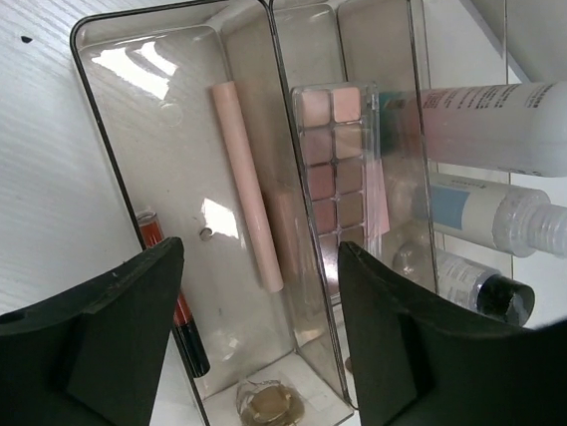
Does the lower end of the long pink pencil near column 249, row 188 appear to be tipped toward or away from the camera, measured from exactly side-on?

away from the camera

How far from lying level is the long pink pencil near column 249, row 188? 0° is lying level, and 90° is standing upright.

1 degree

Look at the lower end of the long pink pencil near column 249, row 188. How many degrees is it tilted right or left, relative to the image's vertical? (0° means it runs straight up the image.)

15 degrees right

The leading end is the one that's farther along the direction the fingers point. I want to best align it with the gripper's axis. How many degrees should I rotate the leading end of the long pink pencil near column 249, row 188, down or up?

turn it 59 degrees down

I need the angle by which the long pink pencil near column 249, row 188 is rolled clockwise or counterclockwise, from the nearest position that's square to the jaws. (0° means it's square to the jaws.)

15 degrees counterclockwise

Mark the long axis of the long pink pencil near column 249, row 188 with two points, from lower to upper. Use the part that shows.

column 275, row 291 and column 221, row 83

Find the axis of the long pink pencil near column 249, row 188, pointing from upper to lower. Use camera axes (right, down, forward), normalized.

(0.21, 0.91, 0.36)

